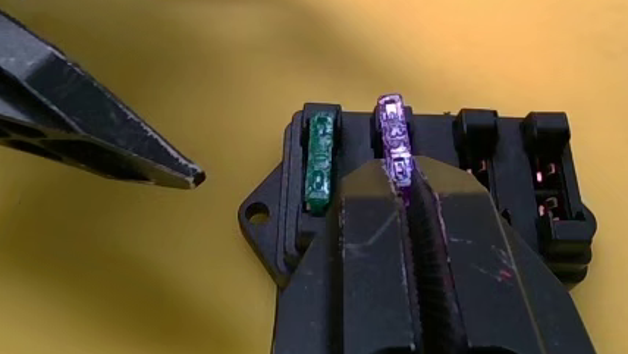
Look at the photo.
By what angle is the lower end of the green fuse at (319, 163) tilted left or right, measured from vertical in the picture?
3° left
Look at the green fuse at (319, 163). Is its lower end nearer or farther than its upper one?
nearer
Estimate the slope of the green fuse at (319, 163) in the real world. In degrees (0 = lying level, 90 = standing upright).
6°
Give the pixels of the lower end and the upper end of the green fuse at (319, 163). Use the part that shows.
(316, 215) and (322, 111)
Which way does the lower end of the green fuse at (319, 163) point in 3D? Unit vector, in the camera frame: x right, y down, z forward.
[-0.05, 0.85, -0.52]
